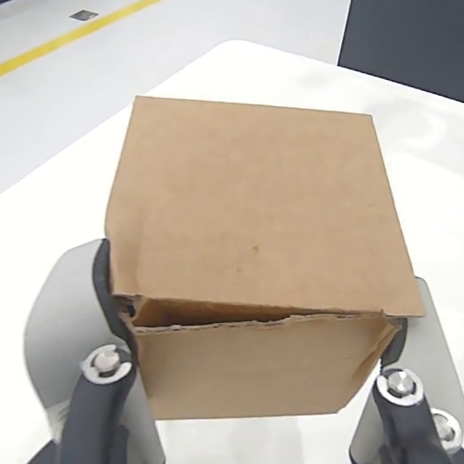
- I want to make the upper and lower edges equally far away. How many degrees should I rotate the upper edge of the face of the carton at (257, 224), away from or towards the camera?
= Turn it 40 deg towards the camera
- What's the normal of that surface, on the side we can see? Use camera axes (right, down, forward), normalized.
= (0.04, -0.62, -0.78)
